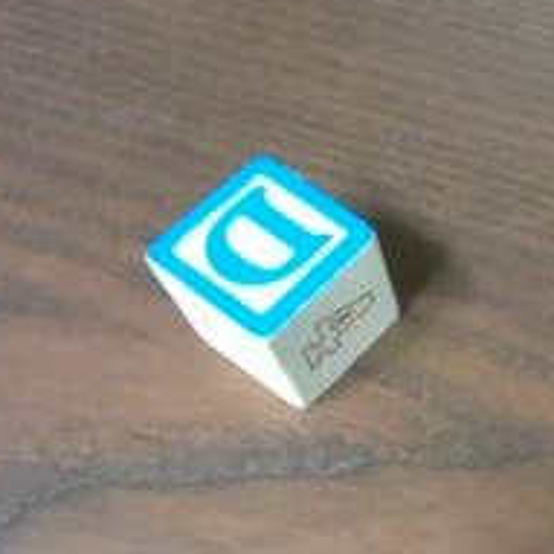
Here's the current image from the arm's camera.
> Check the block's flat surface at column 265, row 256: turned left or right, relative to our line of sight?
Left.
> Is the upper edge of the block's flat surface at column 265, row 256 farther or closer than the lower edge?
Farther.
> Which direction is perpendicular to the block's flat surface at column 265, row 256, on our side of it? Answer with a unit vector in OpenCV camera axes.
[-0.24, -0.49, -0.84]
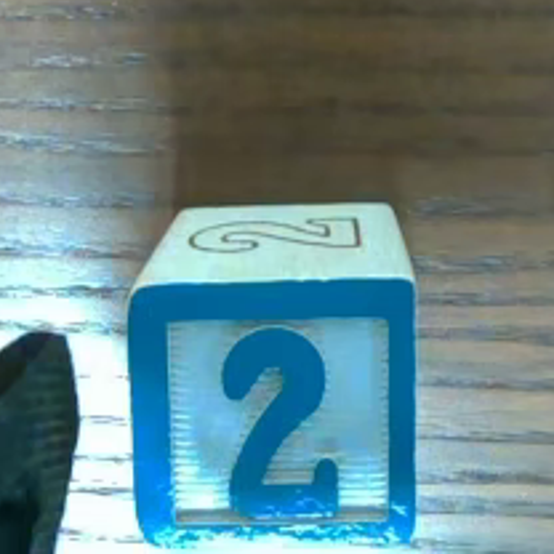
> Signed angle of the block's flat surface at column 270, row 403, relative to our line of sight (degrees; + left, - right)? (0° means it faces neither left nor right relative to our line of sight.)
3
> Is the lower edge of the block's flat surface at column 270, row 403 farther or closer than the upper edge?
Farther.
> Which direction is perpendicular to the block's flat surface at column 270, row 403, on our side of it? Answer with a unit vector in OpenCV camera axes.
[-0.05, 0.25, -0.97]
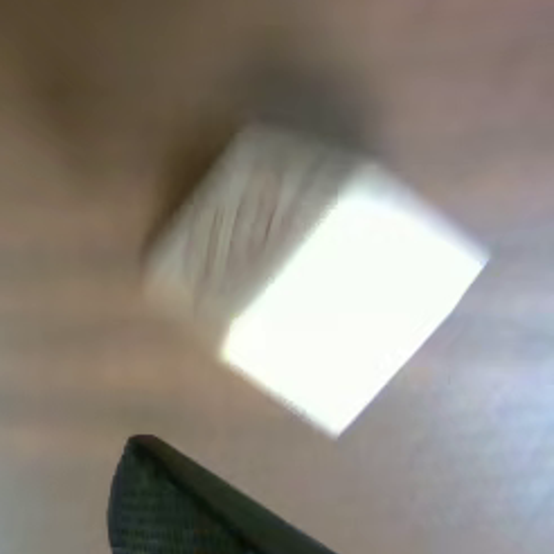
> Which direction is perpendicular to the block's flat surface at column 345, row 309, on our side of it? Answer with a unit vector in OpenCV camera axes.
[0.54, 0.32, -0.78]
